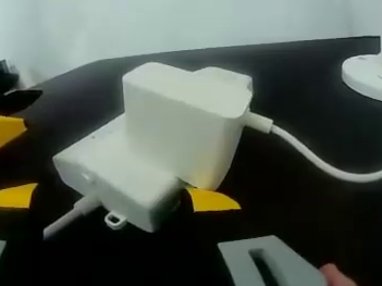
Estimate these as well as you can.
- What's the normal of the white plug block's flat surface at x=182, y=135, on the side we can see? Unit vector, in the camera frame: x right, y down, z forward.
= x=-0.41, y=0.55, z=-0.72
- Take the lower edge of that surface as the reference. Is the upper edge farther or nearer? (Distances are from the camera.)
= nearer
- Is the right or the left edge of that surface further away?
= left
